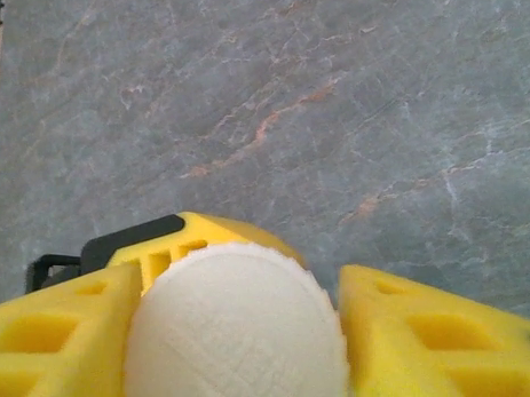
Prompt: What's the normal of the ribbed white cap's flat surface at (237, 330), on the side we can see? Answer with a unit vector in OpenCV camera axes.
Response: [-0.06, -0.30, -0.95]

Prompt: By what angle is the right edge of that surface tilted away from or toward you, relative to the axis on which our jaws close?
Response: 6° toward

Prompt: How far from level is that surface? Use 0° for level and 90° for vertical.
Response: 30°

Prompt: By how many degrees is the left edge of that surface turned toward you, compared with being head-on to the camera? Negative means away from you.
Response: -7

